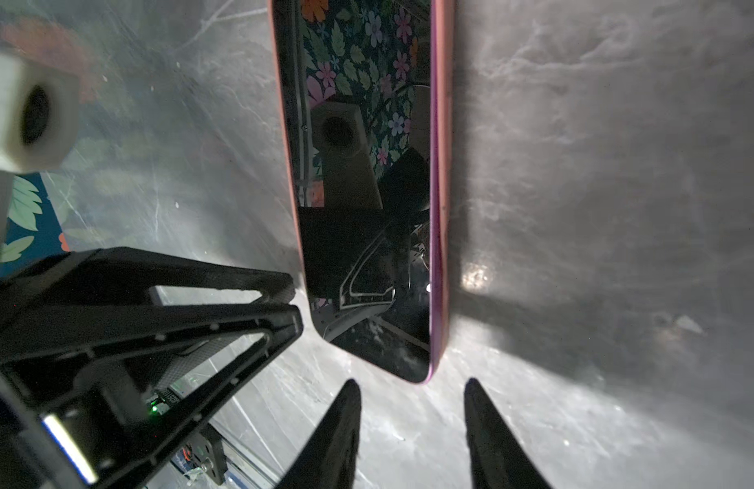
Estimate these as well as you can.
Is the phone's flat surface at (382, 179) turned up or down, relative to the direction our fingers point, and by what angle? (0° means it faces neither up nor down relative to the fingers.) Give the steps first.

Normal (right, down, forward): x=-0.39, y=0.26, z=-0.88
Fingers: x=0.09, y=-0.47, z=0.88
Result: up by 12 degrees

